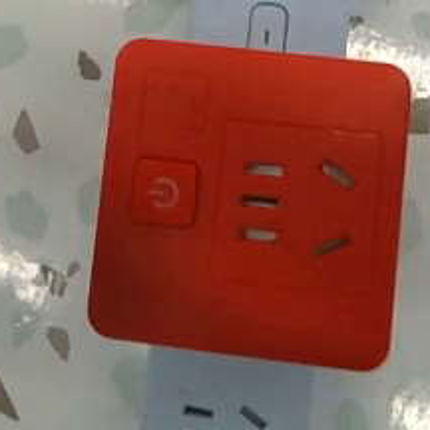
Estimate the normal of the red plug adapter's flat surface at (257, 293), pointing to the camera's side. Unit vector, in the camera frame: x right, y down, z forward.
[-0.05, 0.14, -0.99]
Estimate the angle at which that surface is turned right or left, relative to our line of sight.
0°.
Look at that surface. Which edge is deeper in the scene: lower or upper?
Lower.
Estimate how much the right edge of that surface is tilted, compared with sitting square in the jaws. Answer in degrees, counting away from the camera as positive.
-3
